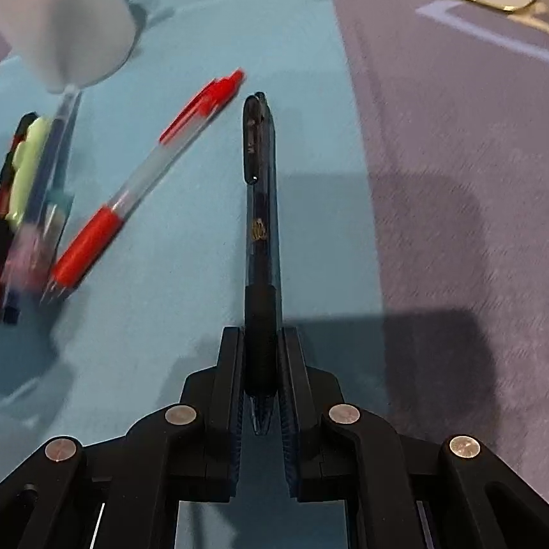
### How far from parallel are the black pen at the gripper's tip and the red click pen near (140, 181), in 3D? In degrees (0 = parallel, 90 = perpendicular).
34 deg

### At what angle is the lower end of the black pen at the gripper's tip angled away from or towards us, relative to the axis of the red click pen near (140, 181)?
towards us by 10 deg

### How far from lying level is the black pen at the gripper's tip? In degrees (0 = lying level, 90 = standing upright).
2 deg

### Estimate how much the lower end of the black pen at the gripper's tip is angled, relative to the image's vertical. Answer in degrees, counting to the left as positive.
0

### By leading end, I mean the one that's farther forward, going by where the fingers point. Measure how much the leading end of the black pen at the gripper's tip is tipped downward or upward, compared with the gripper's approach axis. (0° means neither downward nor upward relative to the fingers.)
upward by 49 deg

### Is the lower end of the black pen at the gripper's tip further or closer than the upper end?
closer

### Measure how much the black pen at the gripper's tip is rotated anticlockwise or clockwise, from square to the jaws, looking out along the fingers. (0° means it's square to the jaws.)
0 deg

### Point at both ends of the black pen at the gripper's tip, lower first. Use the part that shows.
(262, 433) and (259, 92)

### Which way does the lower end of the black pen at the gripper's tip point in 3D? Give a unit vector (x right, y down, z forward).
(0.02, 0.93, -0.36)

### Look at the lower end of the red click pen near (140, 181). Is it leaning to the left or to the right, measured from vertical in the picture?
to the left

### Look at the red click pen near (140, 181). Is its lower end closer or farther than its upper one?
closer

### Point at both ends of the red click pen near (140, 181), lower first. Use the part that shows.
(50, 300) and (240, 69)

